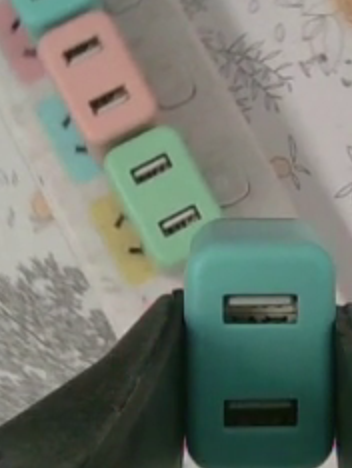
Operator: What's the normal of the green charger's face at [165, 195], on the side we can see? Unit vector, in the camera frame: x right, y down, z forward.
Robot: [0.02, -0.13, -0.99]
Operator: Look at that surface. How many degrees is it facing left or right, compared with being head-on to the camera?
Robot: 0°.
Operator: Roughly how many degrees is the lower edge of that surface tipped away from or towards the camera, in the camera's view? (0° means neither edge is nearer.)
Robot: 11° towards.
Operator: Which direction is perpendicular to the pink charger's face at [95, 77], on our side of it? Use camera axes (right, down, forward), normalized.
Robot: [-0.03, -0.14, -0.99]
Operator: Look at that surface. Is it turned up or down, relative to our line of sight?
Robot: Up.
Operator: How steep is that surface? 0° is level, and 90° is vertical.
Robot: 1°.
